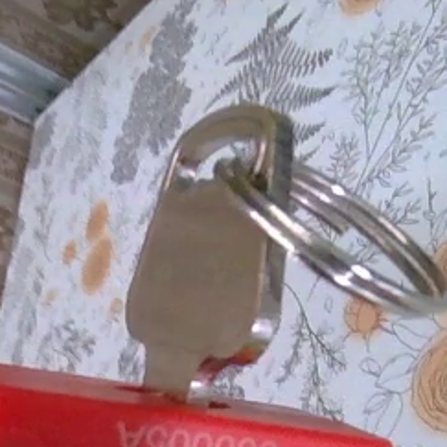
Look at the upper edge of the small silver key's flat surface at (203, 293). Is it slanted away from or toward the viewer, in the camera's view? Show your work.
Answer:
Normal (right, down, forward): (-0.69, -0.44, -0.58)
Result: away from the viewer
